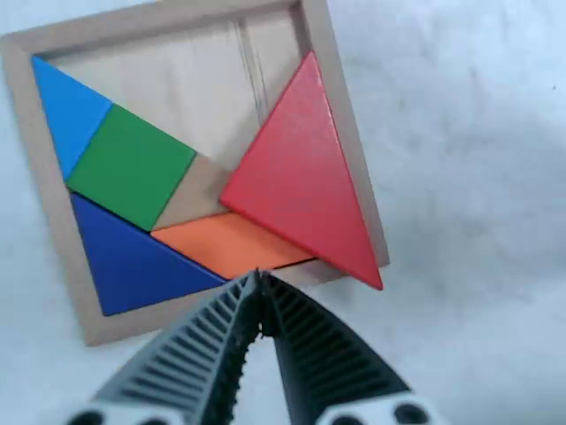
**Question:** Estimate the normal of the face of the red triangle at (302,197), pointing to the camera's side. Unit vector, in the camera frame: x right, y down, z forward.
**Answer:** (0.09, -0.02, -1.00)

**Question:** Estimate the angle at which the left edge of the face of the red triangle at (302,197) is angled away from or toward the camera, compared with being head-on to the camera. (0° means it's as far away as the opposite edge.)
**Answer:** 8° toward

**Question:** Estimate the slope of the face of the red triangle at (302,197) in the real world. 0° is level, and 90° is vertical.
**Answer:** 6°

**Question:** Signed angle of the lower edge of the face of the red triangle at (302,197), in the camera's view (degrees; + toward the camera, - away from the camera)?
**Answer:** 3

